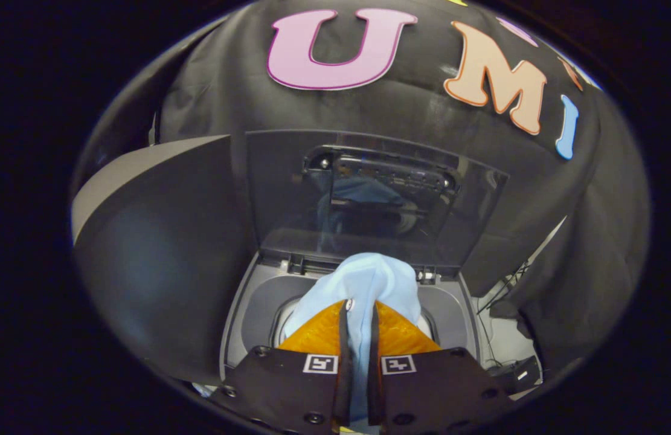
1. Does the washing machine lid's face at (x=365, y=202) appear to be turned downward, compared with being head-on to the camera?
yep
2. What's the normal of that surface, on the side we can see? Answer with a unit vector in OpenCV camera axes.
[-0.10, 0.54, -0.84]
